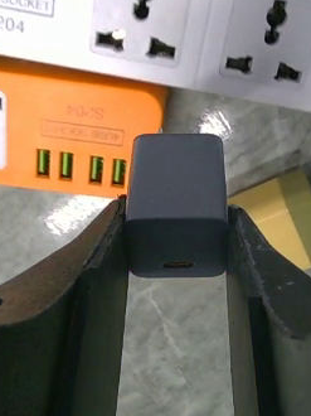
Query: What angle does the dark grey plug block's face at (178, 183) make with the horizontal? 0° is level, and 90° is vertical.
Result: 67°
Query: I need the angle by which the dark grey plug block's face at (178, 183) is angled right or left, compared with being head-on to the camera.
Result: Left by 2°
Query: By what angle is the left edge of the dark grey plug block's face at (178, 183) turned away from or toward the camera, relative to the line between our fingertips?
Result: 0°
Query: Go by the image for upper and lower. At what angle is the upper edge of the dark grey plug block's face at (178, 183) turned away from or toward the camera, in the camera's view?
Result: Away by 41°
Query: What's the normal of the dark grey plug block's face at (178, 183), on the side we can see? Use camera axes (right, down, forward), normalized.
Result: [-0.06, -0.62, -0.79]
